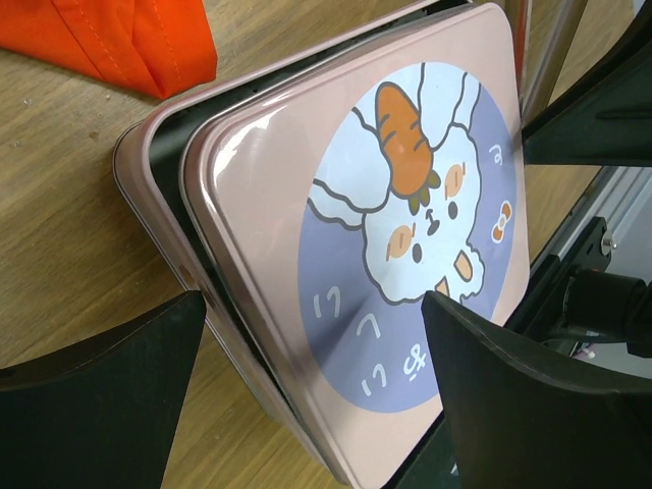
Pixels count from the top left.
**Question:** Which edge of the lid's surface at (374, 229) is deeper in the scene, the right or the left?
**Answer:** the right edge

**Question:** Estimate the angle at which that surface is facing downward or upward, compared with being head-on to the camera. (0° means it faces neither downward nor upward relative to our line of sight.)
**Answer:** 9 deg downward

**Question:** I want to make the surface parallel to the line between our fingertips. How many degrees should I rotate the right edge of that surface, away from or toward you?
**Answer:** turn it 39 deg toward me

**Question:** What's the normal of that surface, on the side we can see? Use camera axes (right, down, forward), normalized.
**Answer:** x=0.62, y=0.14, z=-0.77

